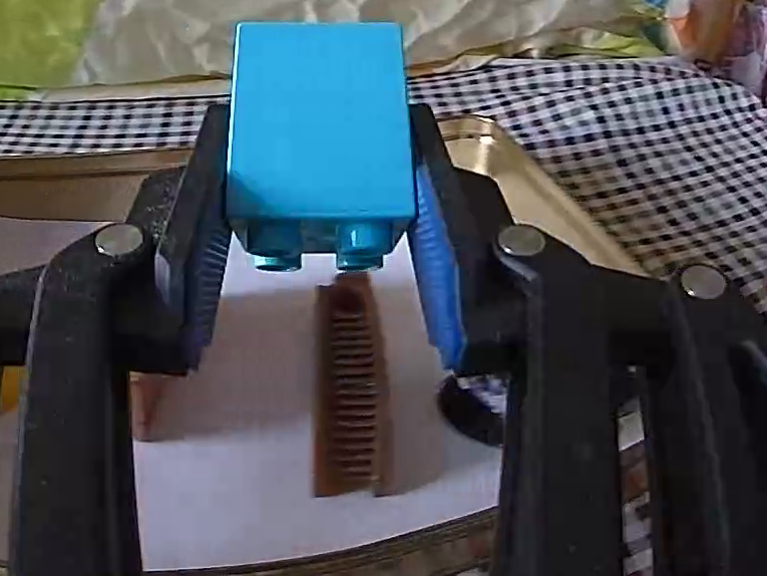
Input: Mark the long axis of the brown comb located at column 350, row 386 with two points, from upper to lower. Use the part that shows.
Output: column 347, row 274 and column 353, row 495
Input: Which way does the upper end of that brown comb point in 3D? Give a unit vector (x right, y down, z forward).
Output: [-0.07, -0.73, 0.68]
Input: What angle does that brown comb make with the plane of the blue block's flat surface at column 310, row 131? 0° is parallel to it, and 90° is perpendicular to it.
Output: 34 degrees.
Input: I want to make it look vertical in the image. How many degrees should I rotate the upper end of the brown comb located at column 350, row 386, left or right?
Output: Turn it right by 1 degree.
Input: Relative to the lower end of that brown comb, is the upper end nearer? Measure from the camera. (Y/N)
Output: N
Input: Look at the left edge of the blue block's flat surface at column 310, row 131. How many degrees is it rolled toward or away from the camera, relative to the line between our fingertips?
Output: Away by 1 degree.
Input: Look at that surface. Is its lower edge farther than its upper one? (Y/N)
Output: N
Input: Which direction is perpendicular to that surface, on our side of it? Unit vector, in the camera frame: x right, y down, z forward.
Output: [0.09, -0.16, -0.98]
